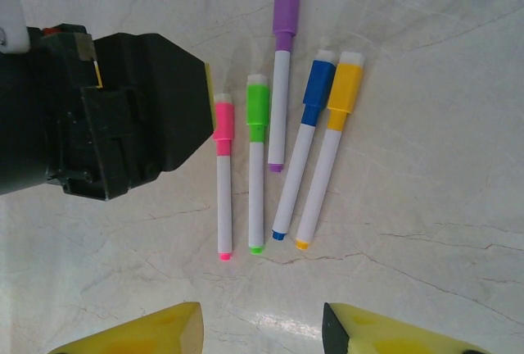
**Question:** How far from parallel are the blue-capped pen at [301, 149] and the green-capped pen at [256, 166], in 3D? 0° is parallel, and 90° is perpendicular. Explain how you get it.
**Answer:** Ends: upper [328, 50]; lower [276, 239]
Axis, lower to upper (right, down, forward): (0.23, -0.95, -0.22)
Other ends: upper [258, 74]; lower [255, 253]
Other axis, lower to upper: (0.02, -0.99, -0.16)
Result: 13 degrees

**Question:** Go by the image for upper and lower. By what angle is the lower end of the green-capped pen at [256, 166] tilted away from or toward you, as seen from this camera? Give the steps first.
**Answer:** Ends: lower [255, 253]; upper [258, 74]
Axis, upper to lower (right, down, forward): (-0.02, 0.99, 0.16)
Result: 8 degrees away

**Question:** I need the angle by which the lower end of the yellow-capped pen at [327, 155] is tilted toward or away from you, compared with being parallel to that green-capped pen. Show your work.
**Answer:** Ends: lower [301, 249]; upper [355, 52]
Axis, upper to lower (right, down, forward): (-0.22, 0.96, 0.20)
Other ends: lower [255, 253]; upper [258, 74]
Other axis, upper to lower: (-0.02, 0.99, 0.16)
Result: 0 degrees

